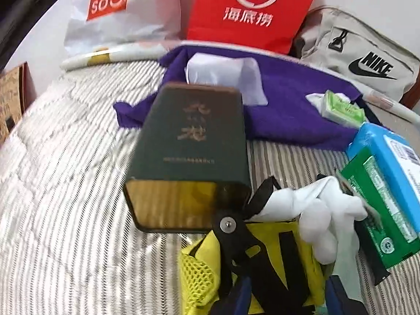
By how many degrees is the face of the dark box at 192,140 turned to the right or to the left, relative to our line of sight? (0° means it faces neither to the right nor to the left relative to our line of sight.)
to the right by 3 degrees

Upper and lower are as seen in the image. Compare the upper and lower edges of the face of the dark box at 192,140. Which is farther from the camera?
the upper edge

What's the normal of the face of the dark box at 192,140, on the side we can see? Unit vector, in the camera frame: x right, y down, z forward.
[0.09, -0.71, -0.70]

